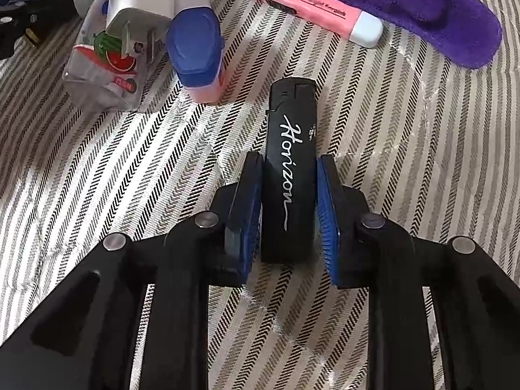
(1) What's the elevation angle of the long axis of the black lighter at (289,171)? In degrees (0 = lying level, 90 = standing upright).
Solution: 4°
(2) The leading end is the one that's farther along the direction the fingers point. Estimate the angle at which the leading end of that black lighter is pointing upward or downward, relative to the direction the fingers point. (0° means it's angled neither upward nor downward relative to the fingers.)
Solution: 52° up
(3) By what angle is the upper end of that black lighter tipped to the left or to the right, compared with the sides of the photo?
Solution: 2° right
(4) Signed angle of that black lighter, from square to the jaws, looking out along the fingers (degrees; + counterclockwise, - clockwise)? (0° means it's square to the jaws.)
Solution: -2
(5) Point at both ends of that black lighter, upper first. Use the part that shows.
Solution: (291,77) and (286,265)
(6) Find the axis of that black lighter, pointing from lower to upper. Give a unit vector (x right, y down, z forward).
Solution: x=0.05, y=-1.00, z=0.04
